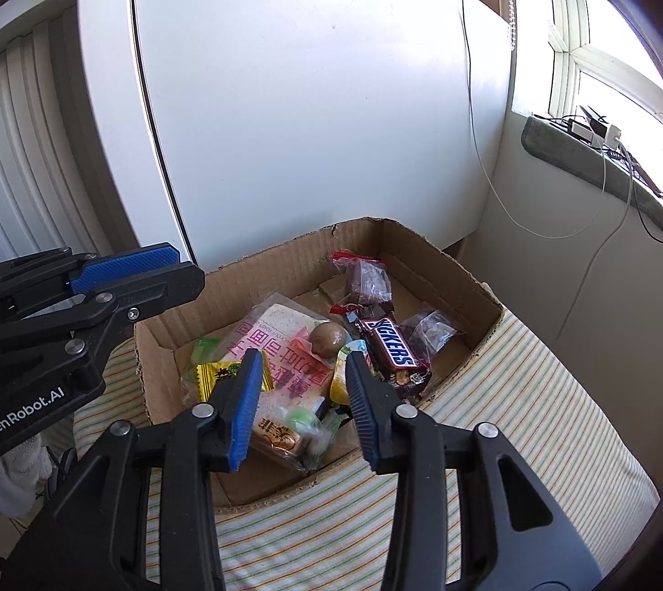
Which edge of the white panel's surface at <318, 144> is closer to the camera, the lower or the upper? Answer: The upper edge
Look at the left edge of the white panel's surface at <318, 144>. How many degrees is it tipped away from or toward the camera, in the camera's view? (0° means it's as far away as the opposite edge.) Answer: Toward the camera by 35°
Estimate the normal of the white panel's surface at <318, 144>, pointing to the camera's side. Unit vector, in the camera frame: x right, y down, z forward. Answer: [0.58, 0.60, -0.55]
